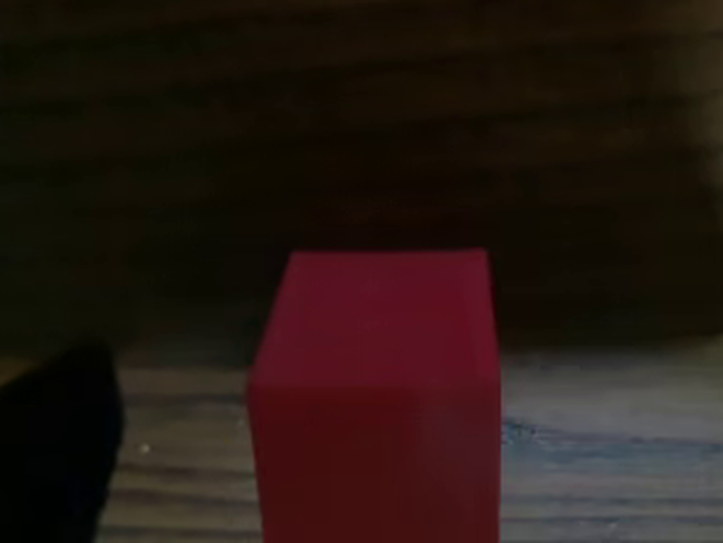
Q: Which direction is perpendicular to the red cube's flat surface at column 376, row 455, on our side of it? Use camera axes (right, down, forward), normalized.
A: x=-0.07, y=0.44, z=-0.89
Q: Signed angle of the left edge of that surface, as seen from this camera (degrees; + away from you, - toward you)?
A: 3
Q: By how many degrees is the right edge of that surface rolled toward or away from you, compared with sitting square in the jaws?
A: 3 deg away
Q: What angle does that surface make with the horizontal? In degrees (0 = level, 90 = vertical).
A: 4 deg
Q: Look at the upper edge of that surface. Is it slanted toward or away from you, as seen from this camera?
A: toward
